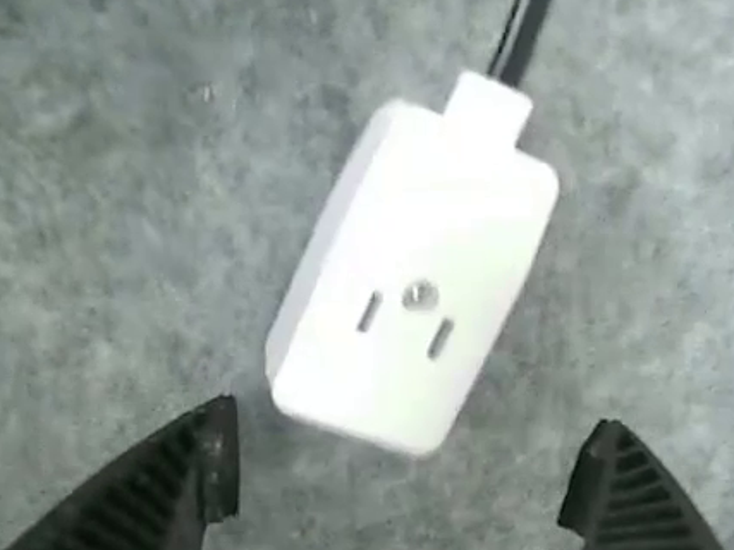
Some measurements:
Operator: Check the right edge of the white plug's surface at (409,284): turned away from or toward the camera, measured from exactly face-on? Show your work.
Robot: Normal (right, down, forward): [0.22, 0.20, -0.96]
Result: Away from the camera
